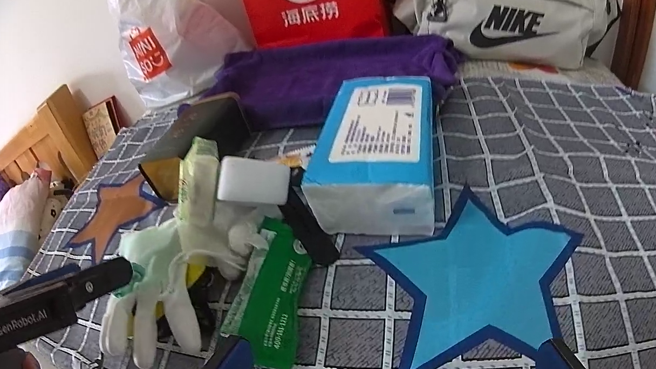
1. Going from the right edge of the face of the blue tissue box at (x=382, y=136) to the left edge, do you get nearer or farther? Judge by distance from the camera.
Farther
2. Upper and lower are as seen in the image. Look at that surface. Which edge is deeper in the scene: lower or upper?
Upper
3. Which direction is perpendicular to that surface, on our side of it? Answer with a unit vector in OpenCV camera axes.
[-0.22, -0.71, -0.67]
